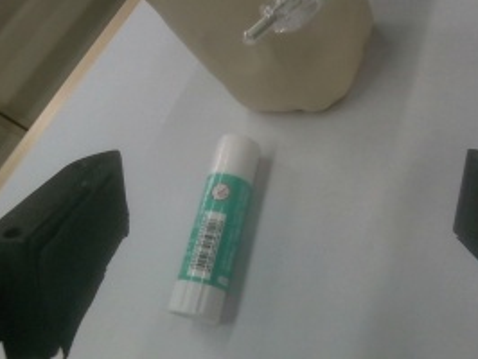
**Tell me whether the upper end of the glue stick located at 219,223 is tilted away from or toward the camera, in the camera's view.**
away

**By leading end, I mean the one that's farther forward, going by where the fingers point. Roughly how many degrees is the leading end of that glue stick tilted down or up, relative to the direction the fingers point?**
up by 41°

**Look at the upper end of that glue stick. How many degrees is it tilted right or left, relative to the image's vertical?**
right by 15°

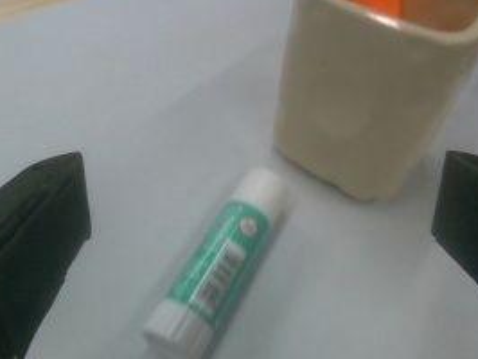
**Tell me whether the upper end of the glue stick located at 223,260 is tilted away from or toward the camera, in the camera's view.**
away

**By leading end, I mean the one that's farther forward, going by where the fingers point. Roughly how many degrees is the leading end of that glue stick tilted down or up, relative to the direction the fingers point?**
up by 26°

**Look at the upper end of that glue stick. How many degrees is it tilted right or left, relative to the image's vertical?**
right by 30°

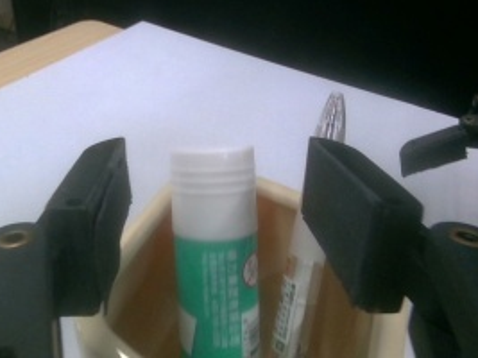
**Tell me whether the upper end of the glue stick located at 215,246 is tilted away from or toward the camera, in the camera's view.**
toward

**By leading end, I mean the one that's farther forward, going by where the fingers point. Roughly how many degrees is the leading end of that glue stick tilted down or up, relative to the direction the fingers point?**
up by 70°

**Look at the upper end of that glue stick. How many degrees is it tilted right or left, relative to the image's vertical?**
left by 3°

